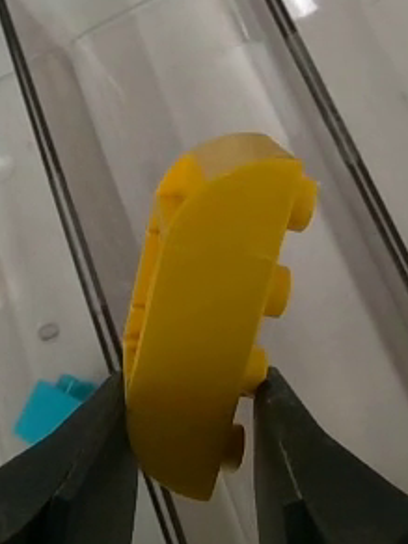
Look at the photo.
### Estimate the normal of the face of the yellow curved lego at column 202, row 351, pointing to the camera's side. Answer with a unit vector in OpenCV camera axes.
[-0.04, 0.35, -0.94]

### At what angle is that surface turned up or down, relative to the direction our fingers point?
up by 28°

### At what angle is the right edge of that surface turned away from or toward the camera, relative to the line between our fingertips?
toward the camera by 1°

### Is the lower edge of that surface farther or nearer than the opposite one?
farther

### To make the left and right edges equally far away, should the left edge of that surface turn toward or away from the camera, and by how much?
turn it toward the camera by 3°

